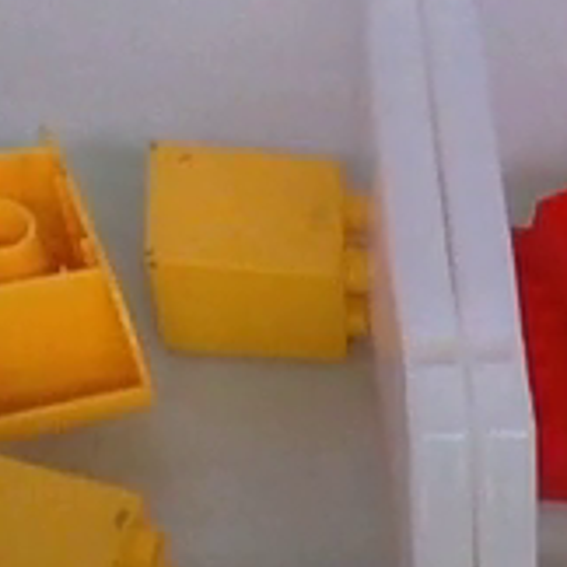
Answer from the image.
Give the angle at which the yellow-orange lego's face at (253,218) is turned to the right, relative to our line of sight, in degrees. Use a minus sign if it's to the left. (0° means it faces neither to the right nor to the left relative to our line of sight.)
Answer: 0
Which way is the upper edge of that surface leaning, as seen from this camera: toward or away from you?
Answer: away
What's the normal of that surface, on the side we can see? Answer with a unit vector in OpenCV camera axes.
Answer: (0.00, -0.59, -0.81)
